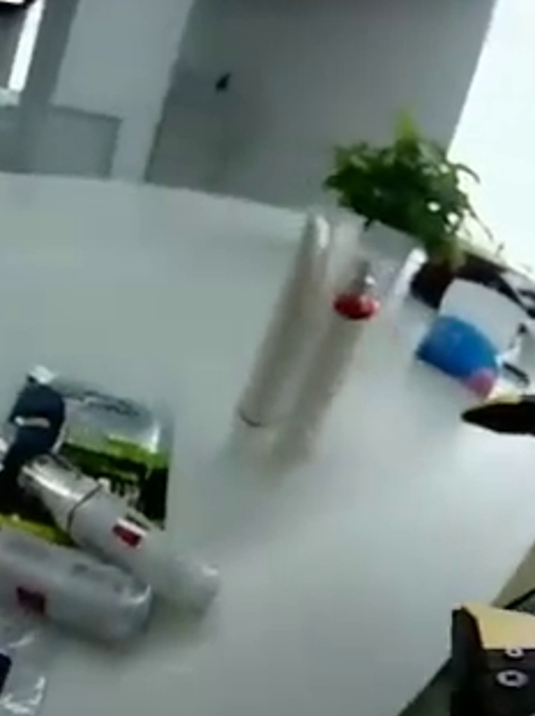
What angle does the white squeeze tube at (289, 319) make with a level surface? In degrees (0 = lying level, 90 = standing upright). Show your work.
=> Ends: upper (323, 213); lower (252, 425)
Axis, lower to upper (right, down, forward): [0.29, -0.85, -0.45]
Up: [0.34, -0.84, -0.42]
Result: 87°
